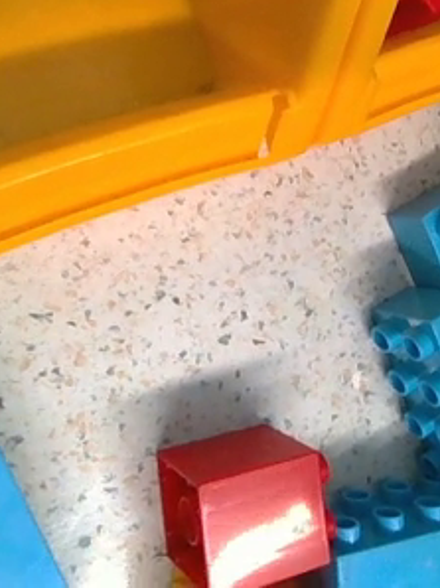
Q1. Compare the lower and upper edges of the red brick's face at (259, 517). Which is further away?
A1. Lower.

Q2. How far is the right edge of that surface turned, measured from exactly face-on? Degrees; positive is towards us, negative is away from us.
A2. -28

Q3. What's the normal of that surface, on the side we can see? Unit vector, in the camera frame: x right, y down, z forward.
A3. (0.41, 0.09, -0.91)

